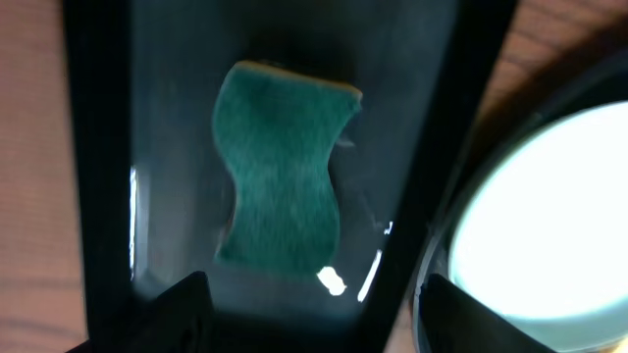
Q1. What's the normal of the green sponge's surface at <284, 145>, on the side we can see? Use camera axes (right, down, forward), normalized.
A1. (0.02, 0.37, -0.93)

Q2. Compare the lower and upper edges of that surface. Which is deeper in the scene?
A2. lower

